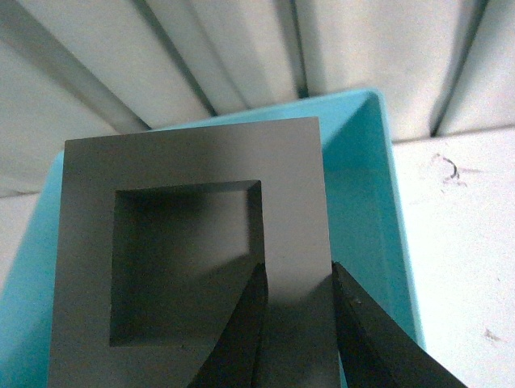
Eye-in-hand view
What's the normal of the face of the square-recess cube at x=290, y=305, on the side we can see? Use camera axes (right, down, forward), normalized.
x=-0.10, y=-0.22, z=-0.97
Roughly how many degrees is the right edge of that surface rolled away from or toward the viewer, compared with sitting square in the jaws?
6° toward
